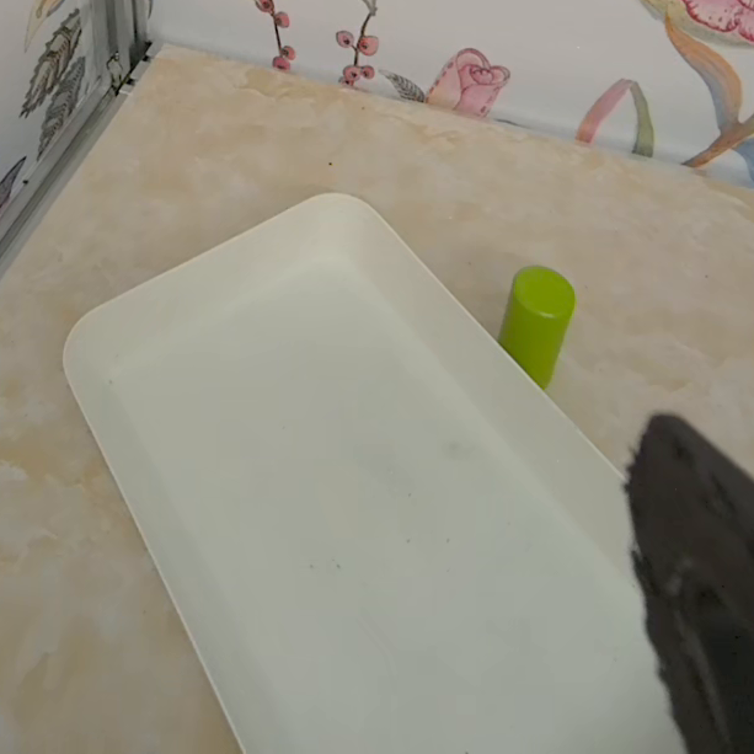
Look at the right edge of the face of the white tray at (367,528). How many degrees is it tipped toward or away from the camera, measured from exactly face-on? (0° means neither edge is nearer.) 7 degrees away
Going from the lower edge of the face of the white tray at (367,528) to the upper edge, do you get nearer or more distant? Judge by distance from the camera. more distant
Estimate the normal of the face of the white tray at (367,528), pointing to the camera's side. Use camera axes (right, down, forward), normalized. x=0.12, y=-0.56, z=-0.82
